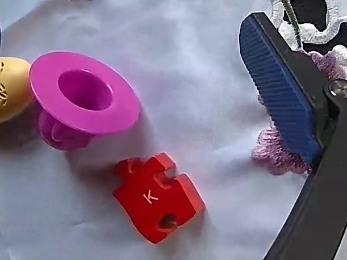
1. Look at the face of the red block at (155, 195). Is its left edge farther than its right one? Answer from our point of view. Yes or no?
Yes
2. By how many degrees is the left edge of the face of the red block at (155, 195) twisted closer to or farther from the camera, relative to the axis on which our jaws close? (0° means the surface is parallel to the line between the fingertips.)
Farther from the camera by 27 deg
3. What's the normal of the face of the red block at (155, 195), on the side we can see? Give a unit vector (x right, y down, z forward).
(-0.31, 0.03, -0.95)
